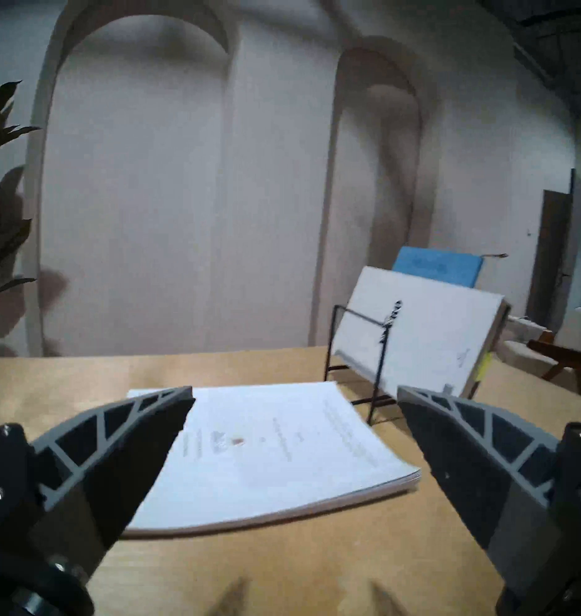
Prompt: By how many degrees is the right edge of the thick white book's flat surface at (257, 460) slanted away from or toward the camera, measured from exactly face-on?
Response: 4° away

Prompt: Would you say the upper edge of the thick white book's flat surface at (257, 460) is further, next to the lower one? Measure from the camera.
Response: yes

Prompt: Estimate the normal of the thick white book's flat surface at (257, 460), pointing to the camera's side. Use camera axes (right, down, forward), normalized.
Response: [0.10, -0.96, -0.25]

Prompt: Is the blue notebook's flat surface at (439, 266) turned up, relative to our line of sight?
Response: yes

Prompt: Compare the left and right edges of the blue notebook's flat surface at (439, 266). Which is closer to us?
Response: right

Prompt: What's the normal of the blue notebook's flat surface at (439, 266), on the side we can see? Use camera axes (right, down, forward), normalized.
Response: [-0.79, -0.35, -0.51]

